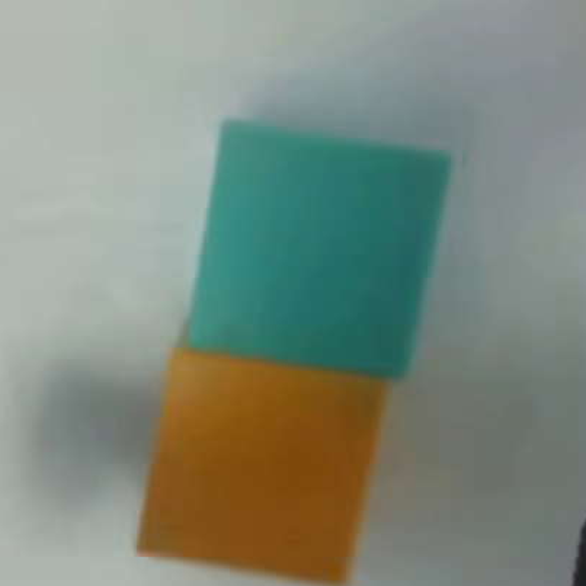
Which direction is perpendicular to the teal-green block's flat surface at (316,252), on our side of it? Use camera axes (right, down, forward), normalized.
x=0.08, y=0.04, z=-1.00

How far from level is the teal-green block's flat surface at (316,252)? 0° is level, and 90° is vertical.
1°.

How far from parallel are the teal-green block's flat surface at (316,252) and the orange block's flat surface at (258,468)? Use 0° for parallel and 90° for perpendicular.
3°.

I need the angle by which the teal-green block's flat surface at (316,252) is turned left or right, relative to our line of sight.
6° right.

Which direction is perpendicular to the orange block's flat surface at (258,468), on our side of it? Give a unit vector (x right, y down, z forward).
x=0.08, y=0.09, z=-0.99

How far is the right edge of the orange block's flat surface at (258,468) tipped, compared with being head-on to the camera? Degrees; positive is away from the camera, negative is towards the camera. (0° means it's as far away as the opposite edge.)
2

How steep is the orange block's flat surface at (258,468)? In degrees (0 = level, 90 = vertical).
3°.

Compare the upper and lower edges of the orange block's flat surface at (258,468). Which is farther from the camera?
The lower edge.

